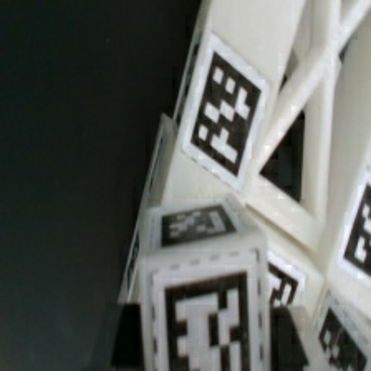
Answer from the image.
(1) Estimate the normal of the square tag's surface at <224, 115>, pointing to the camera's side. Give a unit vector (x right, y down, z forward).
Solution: (0.11, 0.28, -0.95)
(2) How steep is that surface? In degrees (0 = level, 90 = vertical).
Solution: 1°
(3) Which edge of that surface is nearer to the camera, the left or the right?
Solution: The left edge
